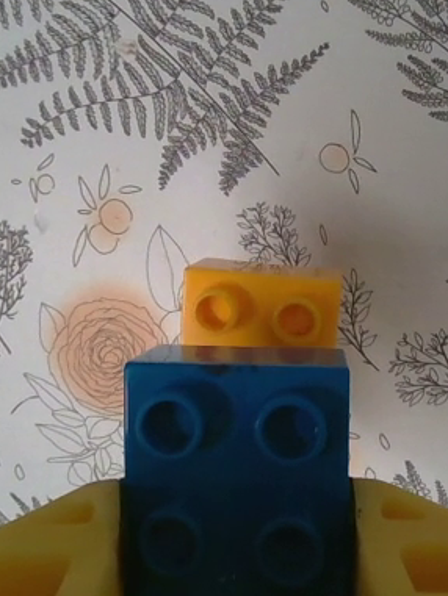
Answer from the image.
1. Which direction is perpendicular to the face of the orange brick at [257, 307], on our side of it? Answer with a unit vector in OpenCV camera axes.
(-0.11, 0.07, -0.99)
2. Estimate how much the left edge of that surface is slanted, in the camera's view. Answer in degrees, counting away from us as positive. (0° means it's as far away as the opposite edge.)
3
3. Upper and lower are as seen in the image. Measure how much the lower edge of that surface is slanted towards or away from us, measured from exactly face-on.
5 deg away
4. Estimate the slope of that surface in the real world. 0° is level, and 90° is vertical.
8 deg
